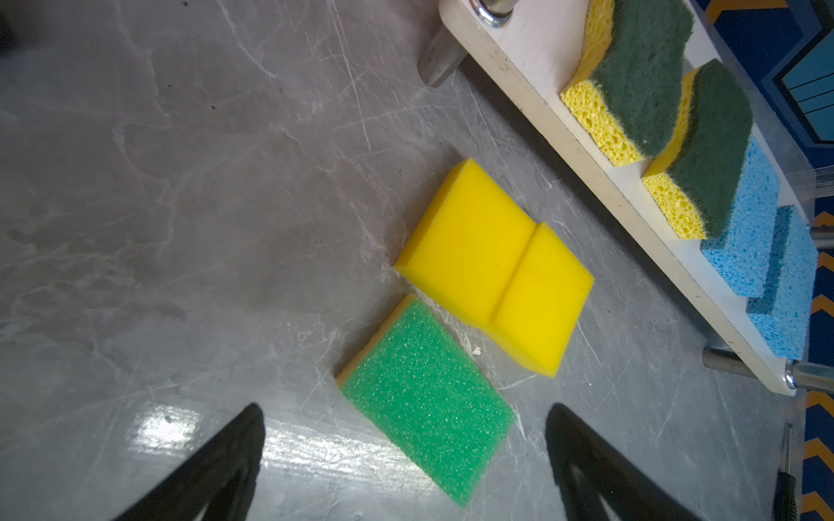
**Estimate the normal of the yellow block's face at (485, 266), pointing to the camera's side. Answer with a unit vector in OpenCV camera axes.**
(0.39, -0.03, -0.92)

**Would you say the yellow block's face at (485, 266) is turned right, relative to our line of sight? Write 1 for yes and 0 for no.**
1

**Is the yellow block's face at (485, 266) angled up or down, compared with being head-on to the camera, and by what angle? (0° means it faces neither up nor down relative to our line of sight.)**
Up by 1°

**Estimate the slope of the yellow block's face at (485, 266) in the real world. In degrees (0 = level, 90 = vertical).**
3°

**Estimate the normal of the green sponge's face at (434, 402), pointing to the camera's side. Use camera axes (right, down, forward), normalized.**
(0.44, -0.03, -0.90)

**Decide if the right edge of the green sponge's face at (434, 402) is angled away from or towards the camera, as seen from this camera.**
Away

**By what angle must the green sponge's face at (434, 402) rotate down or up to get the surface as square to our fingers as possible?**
Turn it down by 29°

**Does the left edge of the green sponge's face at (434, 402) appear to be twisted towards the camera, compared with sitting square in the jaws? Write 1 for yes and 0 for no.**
1

